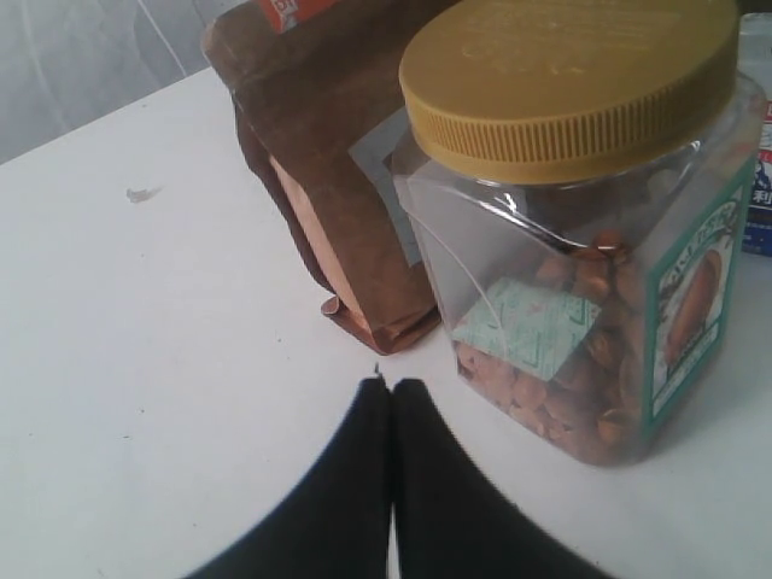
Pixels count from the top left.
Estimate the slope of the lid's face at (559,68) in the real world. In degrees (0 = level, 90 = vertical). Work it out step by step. Normal (right, down, forward): (-0.26, -0.67, -0.69)
Up: (-0.26, -0.69, -0.67)
Result: 2 degrees.
